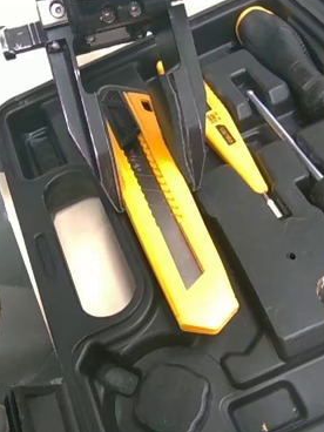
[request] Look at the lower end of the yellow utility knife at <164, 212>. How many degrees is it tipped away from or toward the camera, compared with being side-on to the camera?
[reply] Toward by 32 degrees.
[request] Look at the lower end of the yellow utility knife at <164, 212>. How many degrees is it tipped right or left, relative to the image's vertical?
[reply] Right by 23 degrees.
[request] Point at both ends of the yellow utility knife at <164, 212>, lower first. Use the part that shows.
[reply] <215, 334> and <112, 88>
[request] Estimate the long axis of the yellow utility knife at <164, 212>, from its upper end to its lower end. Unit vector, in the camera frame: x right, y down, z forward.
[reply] (0.34, 0.81, -0.48)
